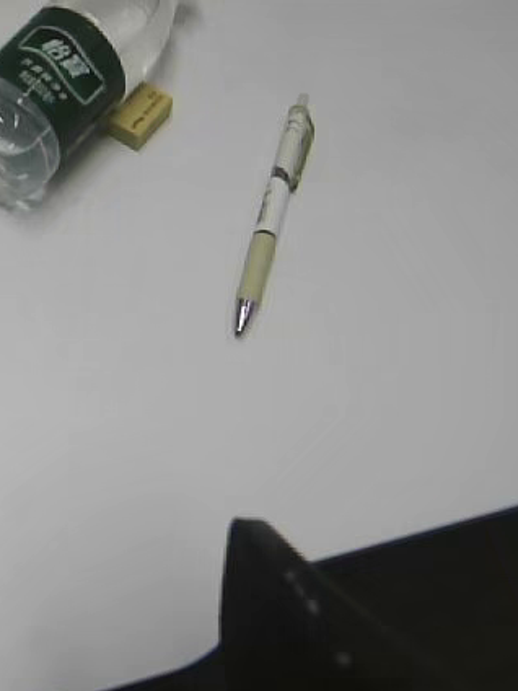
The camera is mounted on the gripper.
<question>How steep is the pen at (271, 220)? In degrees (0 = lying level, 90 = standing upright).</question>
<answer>1°.</answer>
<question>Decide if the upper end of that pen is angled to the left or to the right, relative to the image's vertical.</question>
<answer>Right.</answer>
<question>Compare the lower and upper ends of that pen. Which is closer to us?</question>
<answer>Lower.</answer>
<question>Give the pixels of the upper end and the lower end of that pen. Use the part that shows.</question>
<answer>(309, 95) and (236, 336)</answer>
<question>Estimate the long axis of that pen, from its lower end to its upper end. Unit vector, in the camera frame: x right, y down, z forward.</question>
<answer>[0.23, -0.83, 0.51]</answer>
